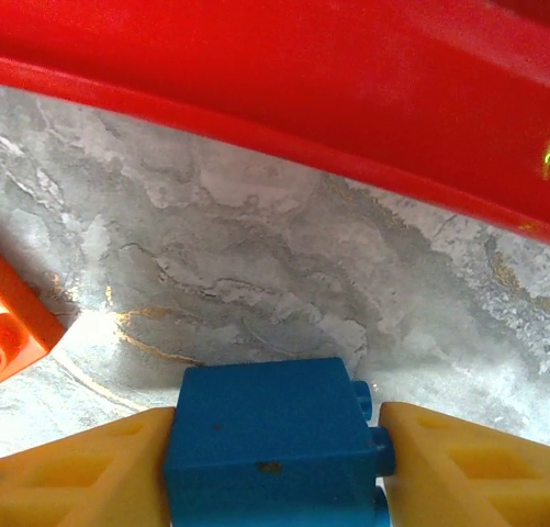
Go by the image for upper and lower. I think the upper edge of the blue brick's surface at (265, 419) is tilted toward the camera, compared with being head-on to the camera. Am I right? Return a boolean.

false

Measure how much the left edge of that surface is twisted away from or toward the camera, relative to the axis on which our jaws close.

away by 1 degree

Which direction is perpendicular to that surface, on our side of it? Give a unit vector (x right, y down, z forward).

(-0.04, -0.94, -0.35)

